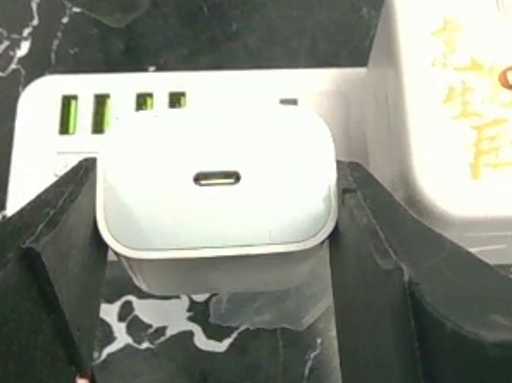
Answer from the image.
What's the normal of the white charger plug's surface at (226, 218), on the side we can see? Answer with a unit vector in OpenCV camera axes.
(0.04, -0.26, -0.97)
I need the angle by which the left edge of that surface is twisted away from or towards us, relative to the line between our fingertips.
2° towards
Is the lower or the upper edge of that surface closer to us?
lower
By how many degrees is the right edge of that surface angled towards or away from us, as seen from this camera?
0°
